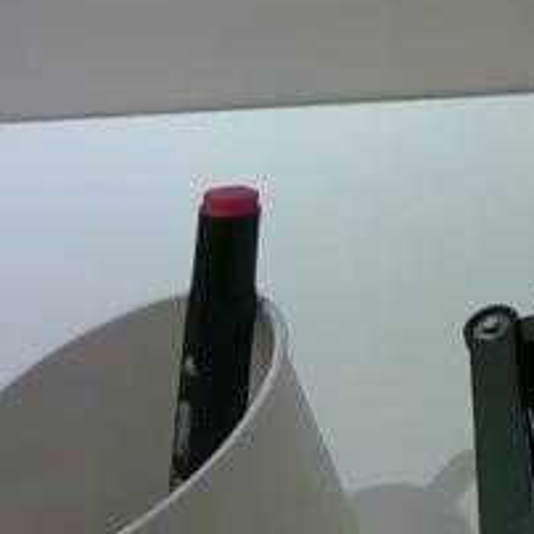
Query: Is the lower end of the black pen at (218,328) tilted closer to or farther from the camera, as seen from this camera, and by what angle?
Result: 26° farther from the camera
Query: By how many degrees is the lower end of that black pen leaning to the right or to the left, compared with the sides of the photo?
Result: 7° to the left
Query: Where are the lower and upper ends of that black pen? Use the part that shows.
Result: (199,483) and (234,186)
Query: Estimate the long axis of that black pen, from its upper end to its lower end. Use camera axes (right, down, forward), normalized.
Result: [-0.03, 0.92, 0.39]
